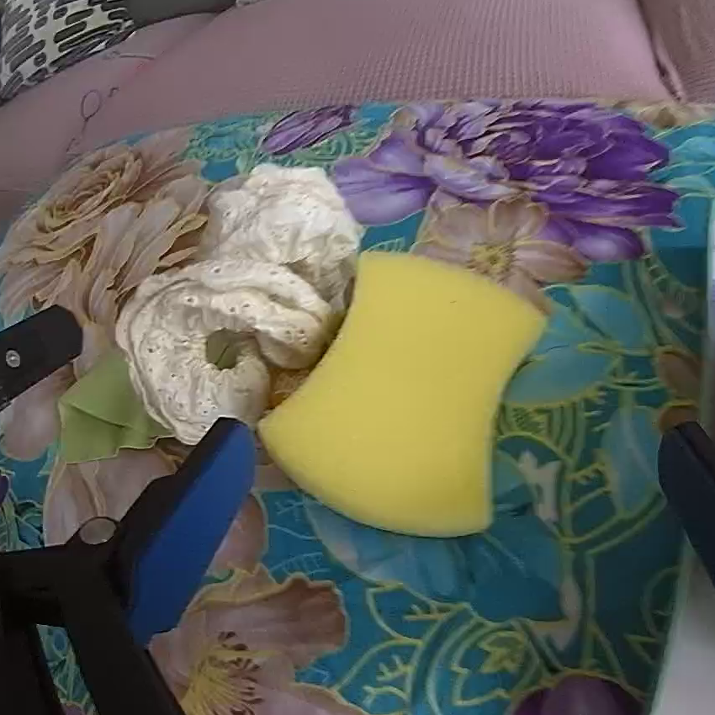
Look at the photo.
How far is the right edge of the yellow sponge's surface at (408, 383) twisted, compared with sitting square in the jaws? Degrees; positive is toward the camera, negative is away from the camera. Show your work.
Normal (right, down, forward): (0.03, -0.47, -0.88)
Line between the fingertips: (0.98, 0.02, -0.18)
Result: -10
